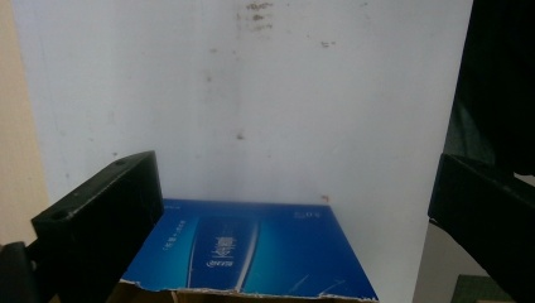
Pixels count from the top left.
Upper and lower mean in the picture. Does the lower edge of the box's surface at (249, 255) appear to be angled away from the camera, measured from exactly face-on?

no

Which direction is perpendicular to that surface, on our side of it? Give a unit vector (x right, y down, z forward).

(0.03, -0.97, -0.25)

